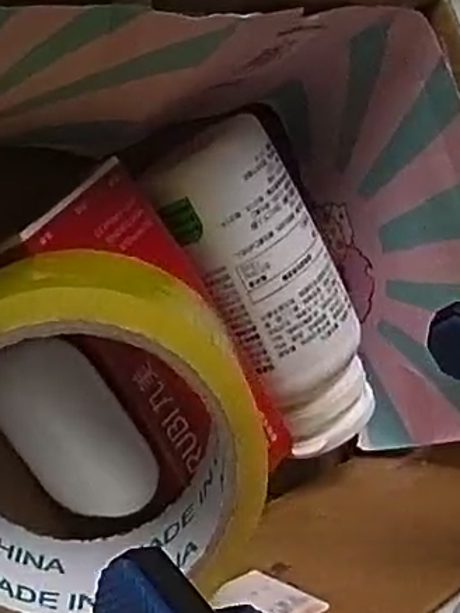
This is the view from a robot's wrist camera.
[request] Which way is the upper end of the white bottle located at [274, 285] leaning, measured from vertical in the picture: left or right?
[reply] Left
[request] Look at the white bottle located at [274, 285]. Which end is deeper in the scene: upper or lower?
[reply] Lower
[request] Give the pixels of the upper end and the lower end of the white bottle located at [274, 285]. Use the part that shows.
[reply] [197, 127] and [339, 447]
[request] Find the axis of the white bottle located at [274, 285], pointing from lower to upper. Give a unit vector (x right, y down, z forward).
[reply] (-0.42, -0.85, -0.31)
